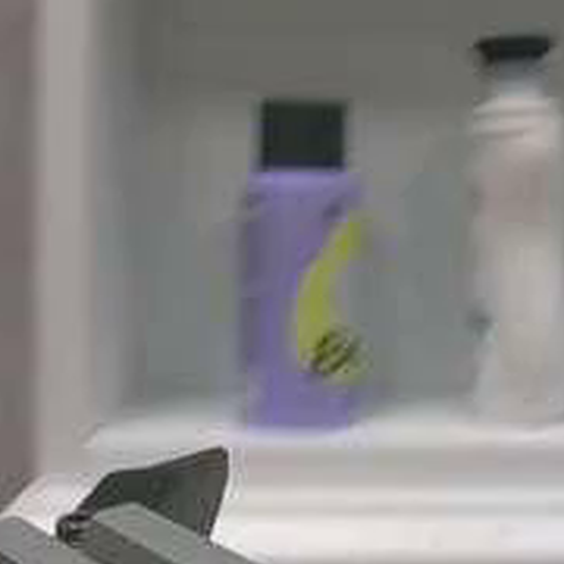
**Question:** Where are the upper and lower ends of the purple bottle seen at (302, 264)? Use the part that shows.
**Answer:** (306, 103) and (298, 427)

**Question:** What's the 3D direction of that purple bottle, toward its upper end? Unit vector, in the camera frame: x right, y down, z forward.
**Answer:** [0.02, -1.00, 0.03]

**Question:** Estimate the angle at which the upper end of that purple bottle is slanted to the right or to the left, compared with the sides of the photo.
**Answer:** right by 1 degree

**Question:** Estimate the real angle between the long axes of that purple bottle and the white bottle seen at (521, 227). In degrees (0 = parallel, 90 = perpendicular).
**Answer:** 4 degrees

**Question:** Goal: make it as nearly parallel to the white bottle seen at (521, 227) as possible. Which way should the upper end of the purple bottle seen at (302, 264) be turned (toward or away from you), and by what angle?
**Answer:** turn it toward me by 3 degrees

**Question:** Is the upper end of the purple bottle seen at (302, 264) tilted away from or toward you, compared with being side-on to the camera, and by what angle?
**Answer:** away by 3 degrees

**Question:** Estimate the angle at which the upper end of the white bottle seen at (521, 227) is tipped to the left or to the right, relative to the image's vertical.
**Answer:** left by 2 degrees

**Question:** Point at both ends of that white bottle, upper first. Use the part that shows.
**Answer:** (515, 35) and (527, 421)

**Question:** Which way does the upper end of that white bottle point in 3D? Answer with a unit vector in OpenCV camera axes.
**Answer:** [-0.03, -1.00, -0.03]

